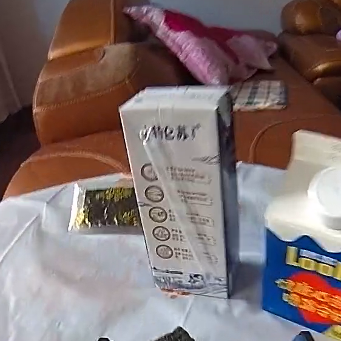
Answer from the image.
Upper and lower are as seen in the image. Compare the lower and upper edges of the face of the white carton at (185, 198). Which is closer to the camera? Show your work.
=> Normal (right, down, forward): x=-0.34, y=0.46, z=-0.82
Result: The upper edge.
